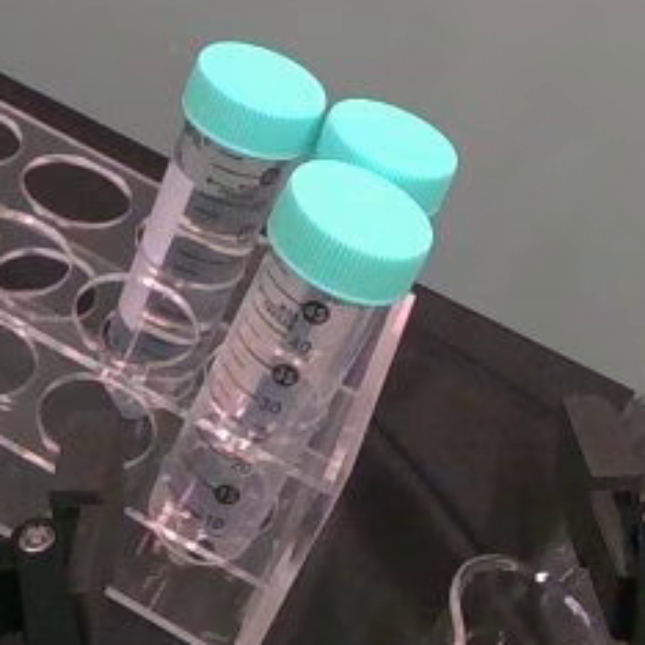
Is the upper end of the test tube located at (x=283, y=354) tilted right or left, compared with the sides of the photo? Right.
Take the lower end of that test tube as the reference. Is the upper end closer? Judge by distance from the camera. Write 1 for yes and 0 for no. 1
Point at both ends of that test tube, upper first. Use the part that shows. (x=376, y=175) and (x=182, y=548)
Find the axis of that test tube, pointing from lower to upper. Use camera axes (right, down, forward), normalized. x=0.39, y=-0.71, z=-0.58
